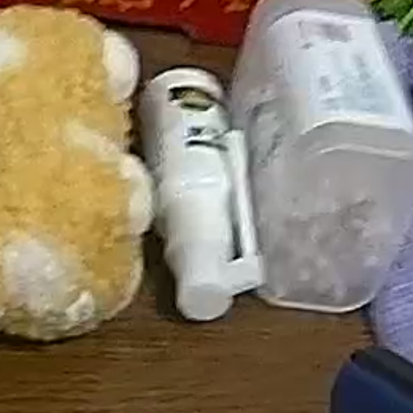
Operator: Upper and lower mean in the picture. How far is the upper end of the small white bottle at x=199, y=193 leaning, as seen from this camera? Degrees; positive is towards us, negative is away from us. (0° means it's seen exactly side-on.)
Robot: -43
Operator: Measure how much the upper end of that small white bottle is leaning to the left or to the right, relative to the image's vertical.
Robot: Left by 10 deg
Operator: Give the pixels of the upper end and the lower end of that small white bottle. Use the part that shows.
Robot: x=176, y=67 and x=221, y=319
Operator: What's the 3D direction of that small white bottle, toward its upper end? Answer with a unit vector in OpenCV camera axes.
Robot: x=-0.14, y=-0.73, z=0.67
